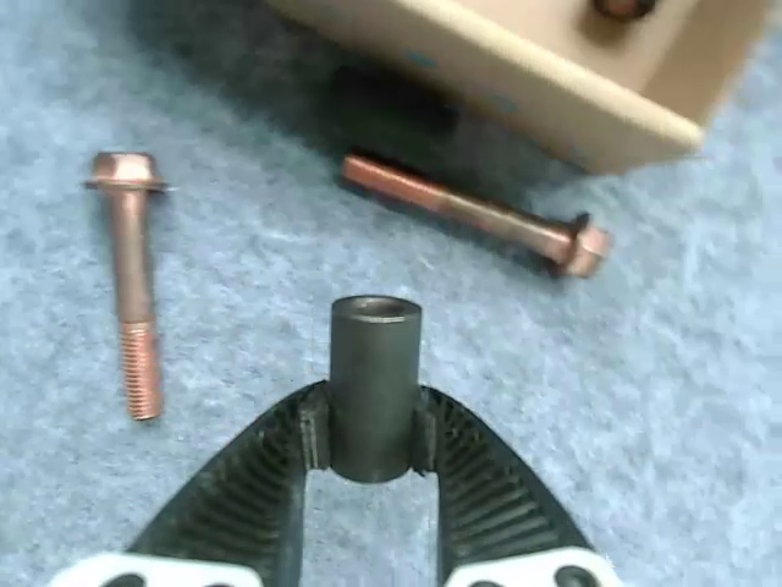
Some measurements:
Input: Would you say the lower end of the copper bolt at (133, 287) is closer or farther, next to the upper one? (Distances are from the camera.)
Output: Farther
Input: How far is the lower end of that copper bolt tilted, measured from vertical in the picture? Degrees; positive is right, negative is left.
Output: 4
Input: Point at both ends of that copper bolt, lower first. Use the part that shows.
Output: (143, 419) and (123, 152)
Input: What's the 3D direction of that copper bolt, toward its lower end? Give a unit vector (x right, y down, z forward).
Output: x=-0.03, y=0.97, z=0.22
